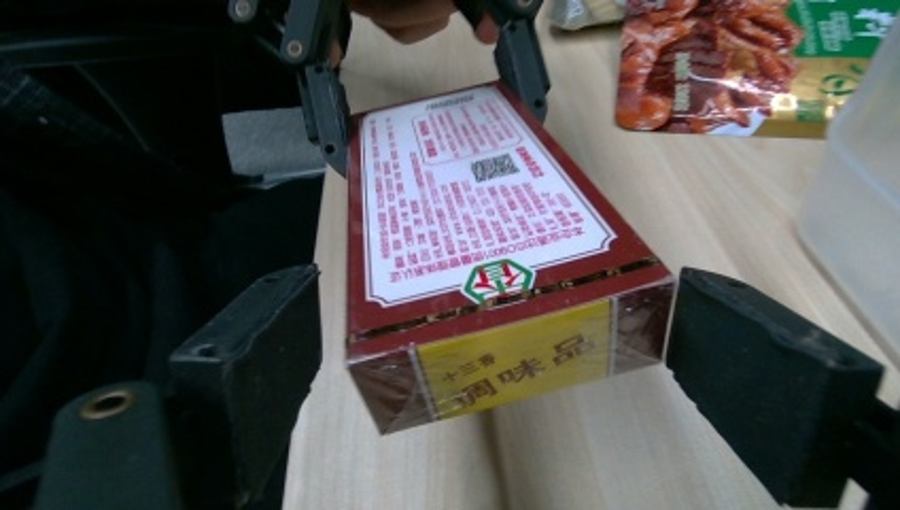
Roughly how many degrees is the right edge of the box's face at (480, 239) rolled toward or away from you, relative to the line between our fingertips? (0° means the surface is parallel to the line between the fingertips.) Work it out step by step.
Normal (right, down, forward): (-0.15, -0.72, -0.67)
Line between the fingertips: (1.00, 0.01, 0.01)
Result: 9 deg toward
